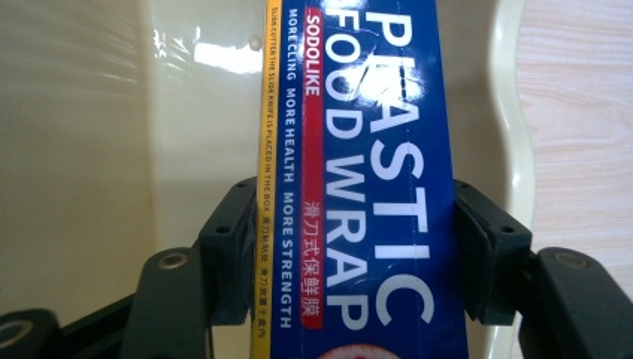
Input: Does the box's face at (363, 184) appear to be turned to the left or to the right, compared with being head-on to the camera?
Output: To the right
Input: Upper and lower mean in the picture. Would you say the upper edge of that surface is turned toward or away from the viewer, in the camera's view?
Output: Away from the viewer
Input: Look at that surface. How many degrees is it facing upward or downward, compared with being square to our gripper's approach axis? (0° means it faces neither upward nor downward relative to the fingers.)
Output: Upward by 28°
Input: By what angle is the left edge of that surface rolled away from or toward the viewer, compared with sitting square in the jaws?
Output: Toward the viewer by 5°
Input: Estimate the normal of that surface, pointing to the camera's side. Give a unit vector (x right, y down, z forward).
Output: (0.08, -0.18, -0.98)
